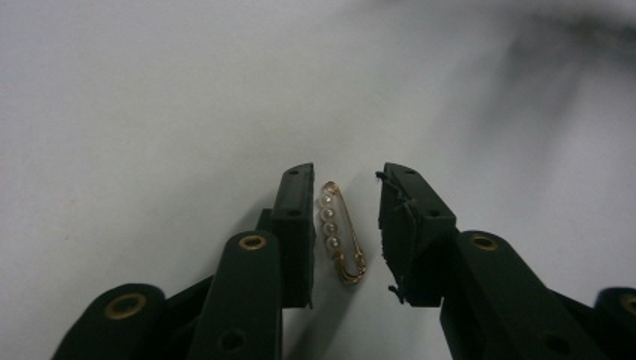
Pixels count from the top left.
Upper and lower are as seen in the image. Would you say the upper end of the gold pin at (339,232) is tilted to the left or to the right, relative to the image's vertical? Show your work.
Ends: upper (325,182); lower (354,284)
Result: to the left
